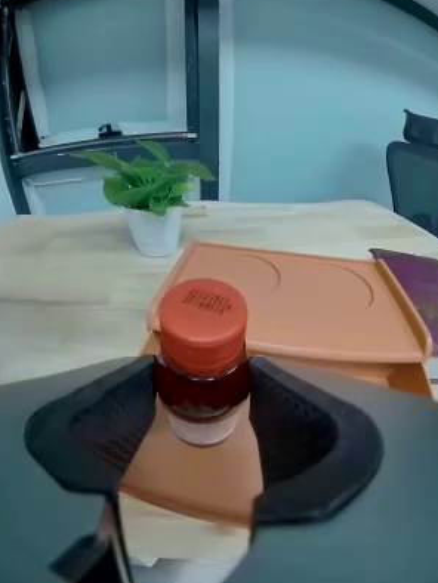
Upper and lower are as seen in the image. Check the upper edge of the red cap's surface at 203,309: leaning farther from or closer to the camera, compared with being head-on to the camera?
Farther
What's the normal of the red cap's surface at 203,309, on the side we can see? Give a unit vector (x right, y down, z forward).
[0.01, -0.70, -0.71]
